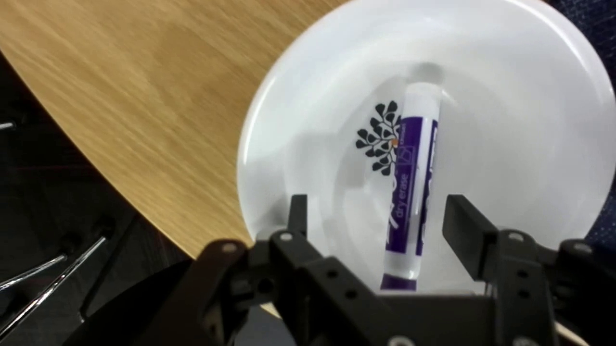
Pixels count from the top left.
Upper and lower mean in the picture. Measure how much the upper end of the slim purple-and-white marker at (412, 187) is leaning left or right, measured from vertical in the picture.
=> 7 degrees right
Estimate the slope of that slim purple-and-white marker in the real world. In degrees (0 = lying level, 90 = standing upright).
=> 28 degrees
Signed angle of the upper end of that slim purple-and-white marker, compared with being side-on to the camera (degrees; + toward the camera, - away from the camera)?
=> -7
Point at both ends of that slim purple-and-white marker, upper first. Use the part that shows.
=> (425, 83) and (399, 292)
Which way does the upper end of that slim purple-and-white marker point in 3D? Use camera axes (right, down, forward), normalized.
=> (0.15, -0.98, 0.11)
